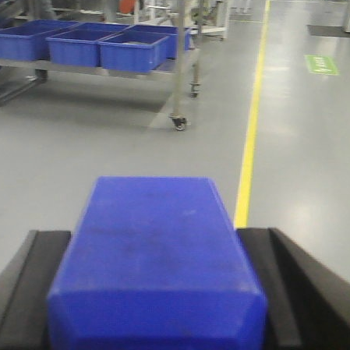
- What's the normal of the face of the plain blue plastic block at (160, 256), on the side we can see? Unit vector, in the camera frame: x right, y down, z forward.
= (0.01, -0.90, -0.43)
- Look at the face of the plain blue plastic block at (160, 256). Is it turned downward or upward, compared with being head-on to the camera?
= up
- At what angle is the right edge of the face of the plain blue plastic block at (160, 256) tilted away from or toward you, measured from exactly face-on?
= 1 degree toward
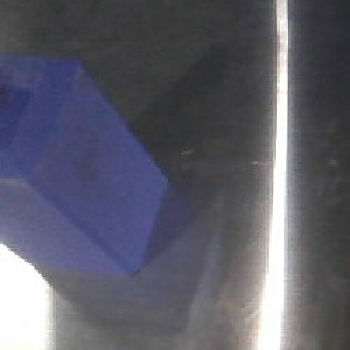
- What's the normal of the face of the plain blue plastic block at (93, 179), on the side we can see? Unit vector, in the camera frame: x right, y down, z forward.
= (0.87, 0.01, -0.50)
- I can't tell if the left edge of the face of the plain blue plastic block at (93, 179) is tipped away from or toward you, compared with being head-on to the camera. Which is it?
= toward
